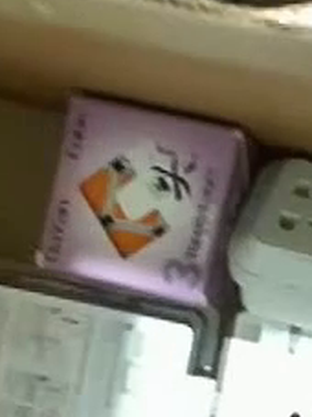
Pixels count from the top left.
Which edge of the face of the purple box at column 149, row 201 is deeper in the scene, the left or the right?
left
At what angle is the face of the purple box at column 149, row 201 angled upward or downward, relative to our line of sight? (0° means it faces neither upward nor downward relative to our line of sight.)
up by 3°
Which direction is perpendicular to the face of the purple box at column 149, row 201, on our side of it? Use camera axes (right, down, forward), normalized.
[-0.22, -0.05, -0.98]
